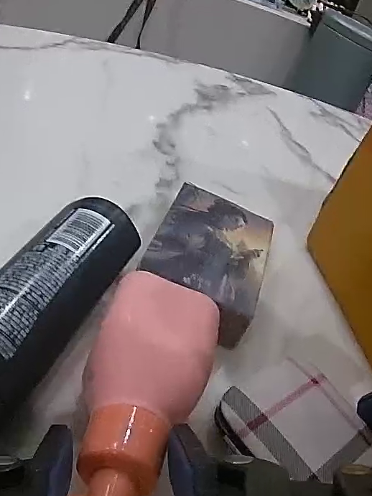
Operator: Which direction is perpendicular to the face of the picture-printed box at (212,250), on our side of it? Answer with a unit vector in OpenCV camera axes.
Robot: [0.35, -0.74, -0.57]
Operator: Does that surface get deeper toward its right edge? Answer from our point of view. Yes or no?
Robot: Yes.
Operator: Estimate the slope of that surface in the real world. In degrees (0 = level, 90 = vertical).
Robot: 0 deg.
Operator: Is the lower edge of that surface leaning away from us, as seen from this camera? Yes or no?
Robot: No.
